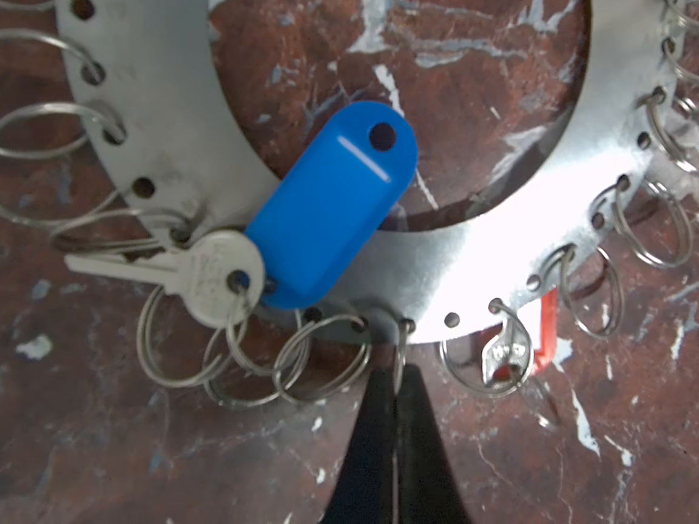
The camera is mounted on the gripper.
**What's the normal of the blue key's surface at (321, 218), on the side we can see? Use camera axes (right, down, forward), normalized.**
x=-0.03, y=0.34, z=-0.94

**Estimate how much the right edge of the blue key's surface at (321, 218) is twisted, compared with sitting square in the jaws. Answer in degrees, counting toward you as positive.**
-4

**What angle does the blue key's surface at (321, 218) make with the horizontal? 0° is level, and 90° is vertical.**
7 degrees

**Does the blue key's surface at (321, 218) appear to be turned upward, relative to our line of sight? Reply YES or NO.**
NO

